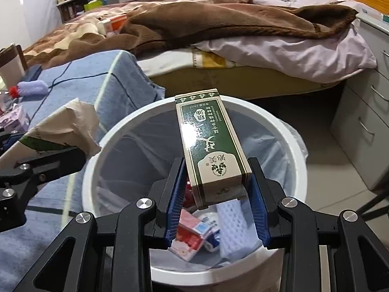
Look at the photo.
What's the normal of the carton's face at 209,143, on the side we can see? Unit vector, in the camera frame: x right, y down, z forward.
[-0.12, -0.58, -0.80]
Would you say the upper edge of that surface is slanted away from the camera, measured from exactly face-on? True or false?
true
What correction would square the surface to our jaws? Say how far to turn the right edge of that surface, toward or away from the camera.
turn it away from the camera by 3 deg
